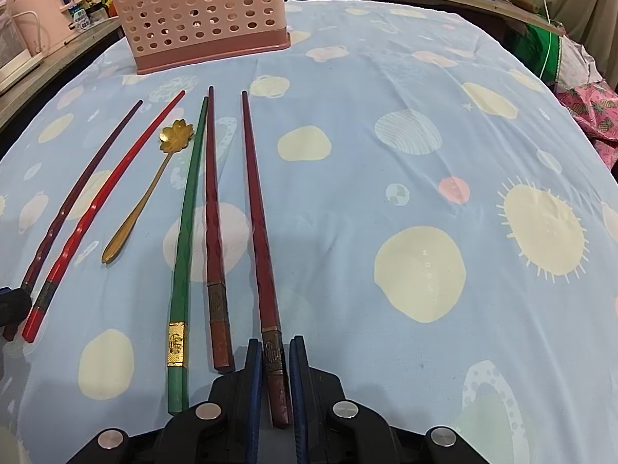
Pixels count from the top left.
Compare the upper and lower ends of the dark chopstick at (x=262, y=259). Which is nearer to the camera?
the lower end
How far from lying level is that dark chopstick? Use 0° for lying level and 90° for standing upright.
1°
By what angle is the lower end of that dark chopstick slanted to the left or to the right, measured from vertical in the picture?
7° to the right
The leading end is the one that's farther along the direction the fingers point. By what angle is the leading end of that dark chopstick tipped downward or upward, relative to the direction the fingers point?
43° upward
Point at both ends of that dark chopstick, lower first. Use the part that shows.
(x=283, y=428) and (x=244, y=91)
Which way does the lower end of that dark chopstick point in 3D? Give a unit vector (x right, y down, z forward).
[0.18, 0.77, -0.61]
